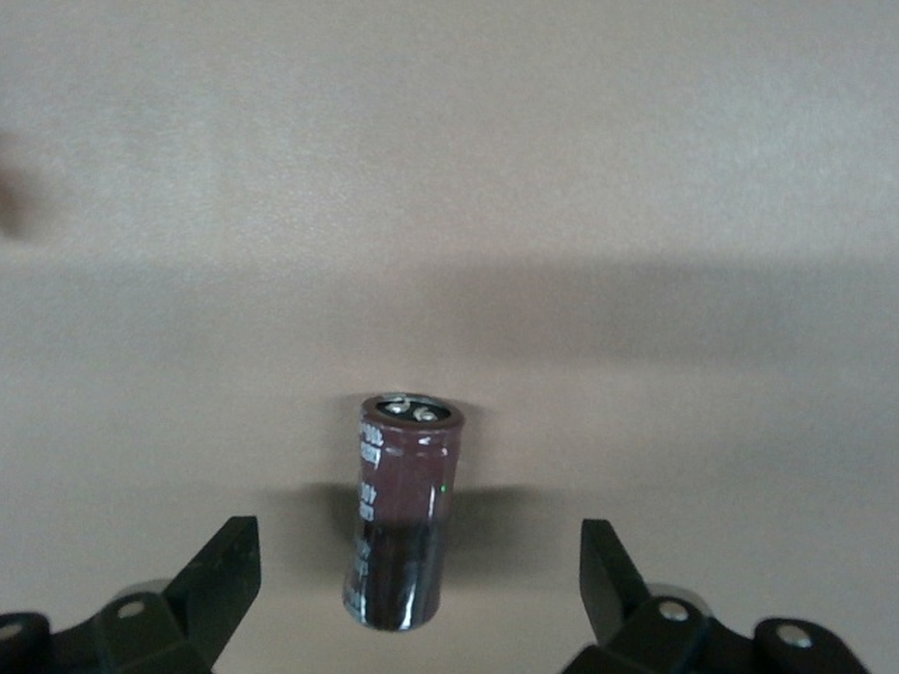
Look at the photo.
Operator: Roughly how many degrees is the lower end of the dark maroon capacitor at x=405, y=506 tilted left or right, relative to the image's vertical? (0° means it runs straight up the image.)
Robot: left by 7 deg
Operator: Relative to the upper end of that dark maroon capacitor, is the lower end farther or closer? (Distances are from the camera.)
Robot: farther
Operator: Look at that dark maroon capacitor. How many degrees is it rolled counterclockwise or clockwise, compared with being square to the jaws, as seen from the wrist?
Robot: clockwise by 9 deg
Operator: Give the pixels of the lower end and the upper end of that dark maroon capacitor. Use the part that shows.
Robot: x=389, y=630 and x=419, y=395
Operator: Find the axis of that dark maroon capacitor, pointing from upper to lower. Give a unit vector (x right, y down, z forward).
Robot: x=-0.13, y=0.98, z=0.16
